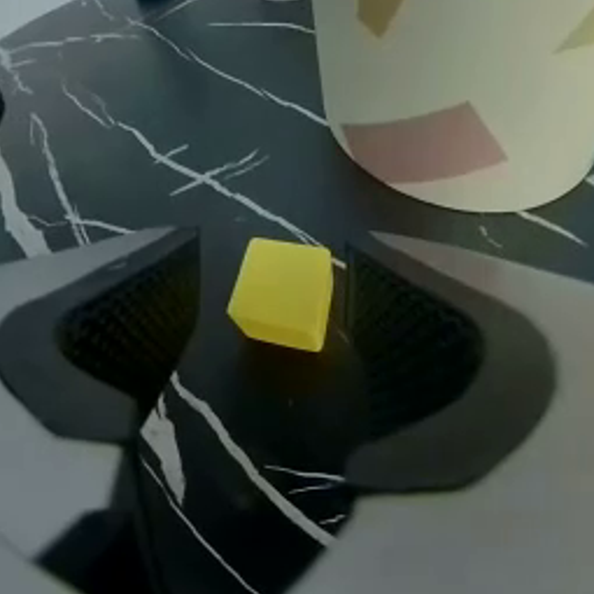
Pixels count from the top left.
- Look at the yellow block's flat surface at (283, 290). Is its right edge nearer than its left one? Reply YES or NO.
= YES
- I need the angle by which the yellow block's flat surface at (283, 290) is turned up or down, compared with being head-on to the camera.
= 19° up
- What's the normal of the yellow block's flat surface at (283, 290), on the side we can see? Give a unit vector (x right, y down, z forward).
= (-0.14, -0.30, -0.94)
